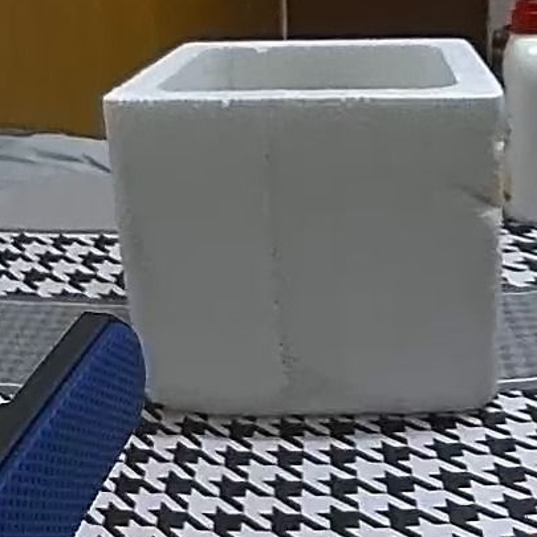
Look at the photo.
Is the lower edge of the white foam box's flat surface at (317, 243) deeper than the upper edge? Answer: Yes
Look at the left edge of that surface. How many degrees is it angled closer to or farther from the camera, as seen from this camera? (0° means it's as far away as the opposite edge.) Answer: Farther from the camera by 3 degrees
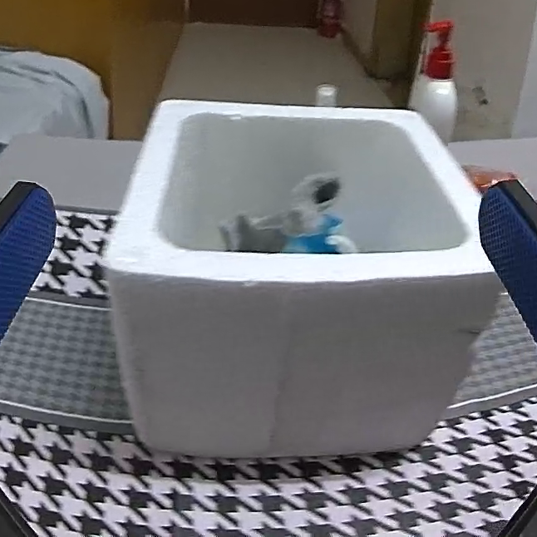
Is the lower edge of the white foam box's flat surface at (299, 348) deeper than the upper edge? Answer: Yes
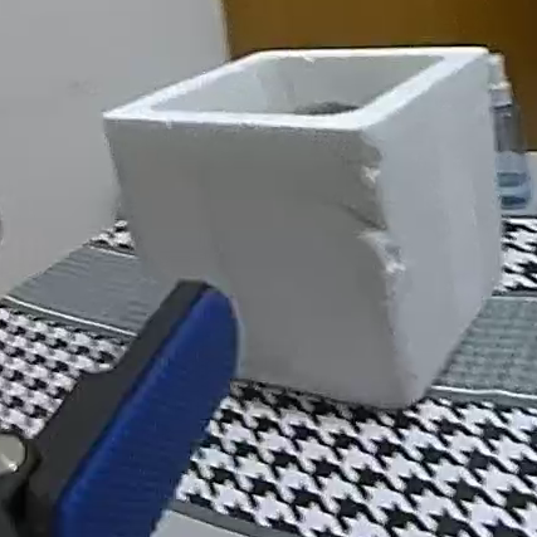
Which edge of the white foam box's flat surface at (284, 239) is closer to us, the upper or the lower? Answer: The upper edge
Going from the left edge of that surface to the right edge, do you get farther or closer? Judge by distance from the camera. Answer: Closer
